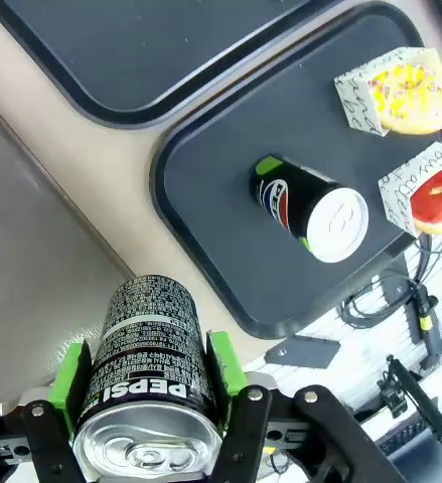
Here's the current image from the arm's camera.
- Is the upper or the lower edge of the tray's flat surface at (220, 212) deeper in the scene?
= Lower
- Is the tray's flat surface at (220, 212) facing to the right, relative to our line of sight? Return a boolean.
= True
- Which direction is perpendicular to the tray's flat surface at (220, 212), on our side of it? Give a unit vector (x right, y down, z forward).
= [0.26, 0.41, -0.87]
